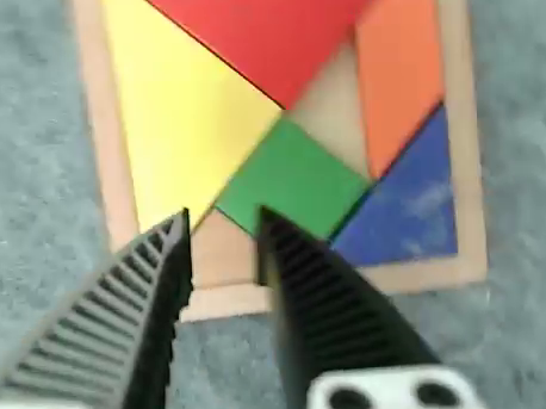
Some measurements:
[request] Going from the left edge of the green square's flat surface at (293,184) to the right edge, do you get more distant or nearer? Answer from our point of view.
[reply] More distant.
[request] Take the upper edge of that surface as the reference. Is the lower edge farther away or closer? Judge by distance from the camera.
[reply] Farther away.
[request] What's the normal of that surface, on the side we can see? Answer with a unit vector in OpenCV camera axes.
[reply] [0.12, 0.19, -0.97]
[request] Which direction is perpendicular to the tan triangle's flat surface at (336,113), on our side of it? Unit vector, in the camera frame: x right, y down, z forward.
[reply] [0.07, 0.22, -0.97]
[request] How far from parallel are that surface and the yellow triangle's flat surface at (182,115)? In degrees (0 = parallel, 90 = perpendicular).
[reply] 3°.
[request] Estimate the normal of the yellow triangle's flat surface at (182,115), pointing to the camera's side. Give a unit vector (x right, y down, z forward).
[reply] [0.09, 0.17, -0.98]
